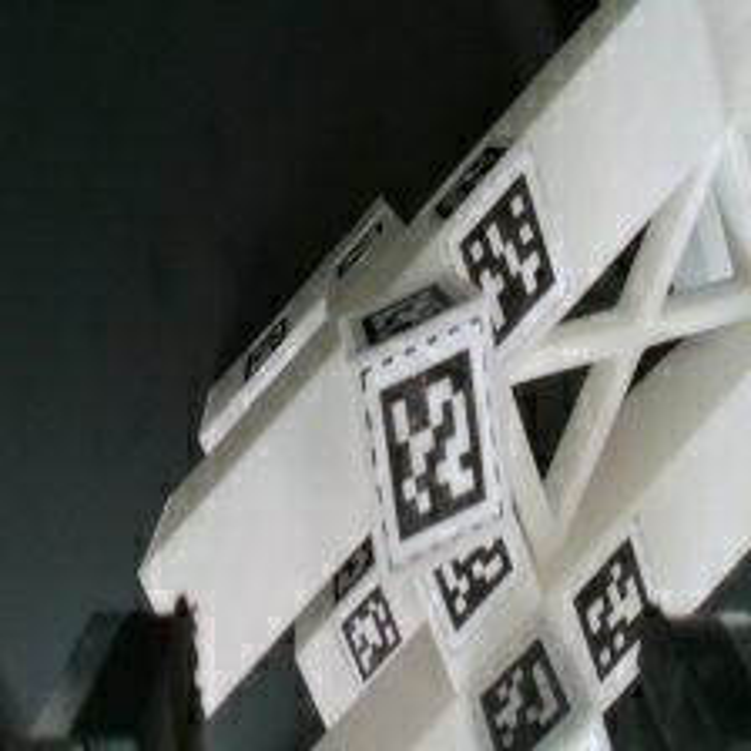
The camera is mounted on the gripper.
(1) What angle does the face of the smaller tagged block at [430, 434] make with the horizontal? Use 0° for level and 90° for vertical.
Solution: 2 deg
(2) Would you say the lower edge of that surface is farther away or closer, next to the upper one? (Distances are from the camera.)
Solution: Farther away
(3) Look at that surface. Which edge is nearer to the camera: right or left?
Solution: Left
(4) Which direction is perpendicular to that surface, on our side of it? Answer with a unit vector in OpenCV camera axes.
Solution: x=0.08, y=0.21, z=-0.97
